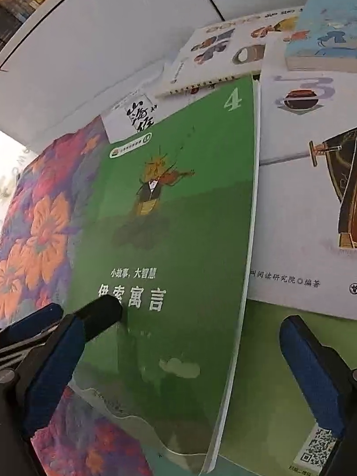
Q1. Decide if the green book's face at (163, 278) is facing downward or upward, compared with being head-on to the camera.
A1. Upward.

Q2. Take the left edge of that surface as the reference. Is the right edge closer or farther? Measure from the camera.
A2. Closer.

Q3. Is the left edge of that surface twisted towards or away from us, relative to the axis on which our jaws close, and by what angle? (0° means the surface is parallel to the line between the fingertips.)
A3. Away from us by 40°.

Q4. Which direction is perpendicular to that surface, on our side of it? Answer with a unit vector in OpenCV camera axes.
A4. (-0.64, -0.35, -0.68)

